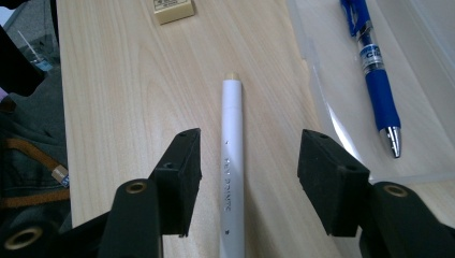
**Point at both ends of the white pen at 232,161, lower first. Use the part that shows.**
232,257 and 232,74

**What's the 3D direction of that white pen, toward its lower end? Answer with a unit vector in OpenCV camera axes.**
x=-0.01, y=0.90, z=-0.43

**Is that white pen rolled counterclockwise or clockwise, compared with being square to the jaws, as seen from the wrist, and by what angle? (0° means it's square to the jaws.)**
Clockwise by 1 degree.

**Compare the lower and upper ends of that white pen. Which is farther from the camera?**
Upper.

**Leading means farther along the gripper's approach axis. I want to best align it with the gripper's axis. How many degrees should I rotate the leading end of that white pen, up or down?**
Turn it down by 46 degrees.

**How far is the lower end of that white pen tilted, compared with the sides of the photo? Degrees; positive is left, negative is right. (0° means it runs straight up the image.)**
0

